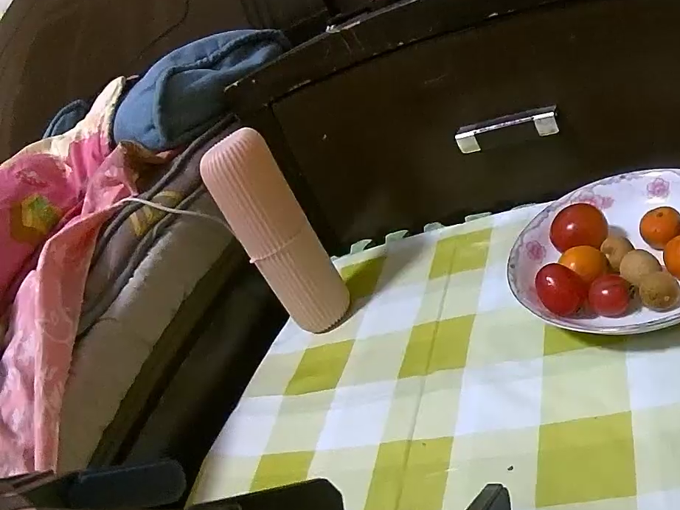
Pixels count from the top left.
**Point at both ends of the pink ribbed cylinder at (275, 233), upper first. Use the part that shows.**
(219, 141) and (336, 324)

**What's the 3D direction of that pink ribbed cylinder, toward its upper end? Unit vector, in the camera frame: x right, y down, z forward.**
[-0.49, -0.76, -0.42]

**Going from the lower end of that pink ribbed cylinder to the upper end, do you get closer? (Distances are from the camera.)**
Yes

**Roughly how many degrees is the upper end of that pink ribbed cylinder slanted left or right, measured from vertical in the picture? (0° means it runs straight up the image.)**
33° left

